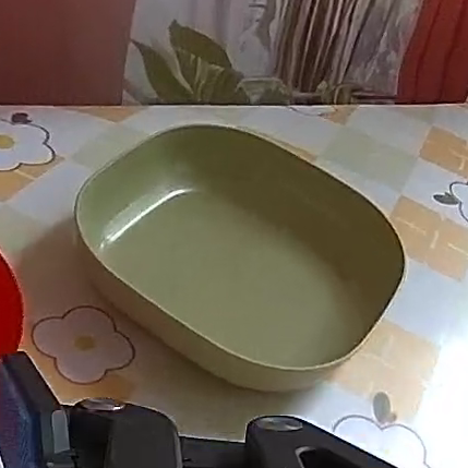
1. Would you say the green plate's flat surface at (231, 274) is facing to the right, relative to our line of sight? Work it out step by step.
Normal (right, down, forward): [0.31, -0.70, -0.64]
Result: yes
